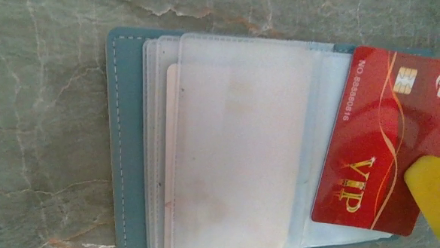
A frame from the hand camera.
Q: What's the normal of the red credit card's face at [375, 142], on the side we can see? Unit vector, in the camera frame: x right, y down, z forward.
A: (0.14, 0.09, -0.99)
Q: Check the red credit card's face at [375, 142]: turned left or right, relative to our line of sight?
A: right
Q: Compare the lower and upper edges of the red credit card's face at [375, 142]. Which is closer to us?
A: upper
